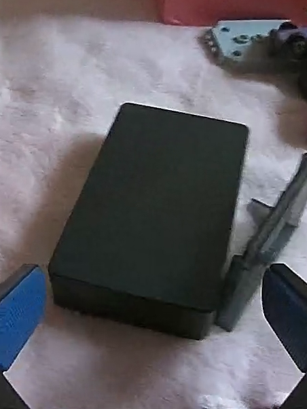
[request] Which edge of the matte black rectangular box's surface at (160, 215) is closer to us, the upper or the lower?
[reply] lower
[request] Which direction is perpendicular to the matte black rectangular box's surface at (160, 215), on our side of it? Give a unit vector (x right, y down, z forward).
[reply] [0.03, -0.60, -0.80]
